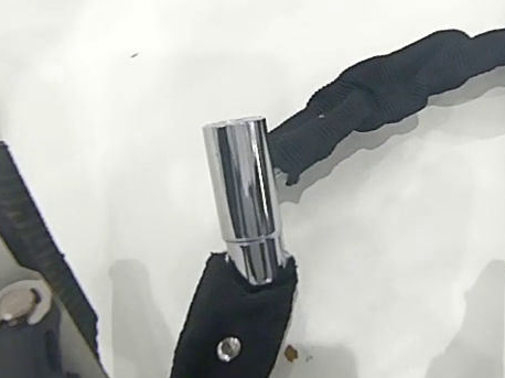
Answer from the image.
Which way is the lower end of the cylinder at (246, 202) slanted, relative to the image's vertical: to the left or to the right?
To the right
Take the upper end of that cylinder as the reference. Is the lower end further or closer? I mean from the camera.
Further
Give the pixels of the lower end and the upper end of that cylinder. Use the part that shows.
(263, 285) and (229, 120)
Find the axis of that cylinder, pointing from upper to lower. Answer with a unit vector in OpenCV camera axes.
x=0.20, y=0.97, z=0.15
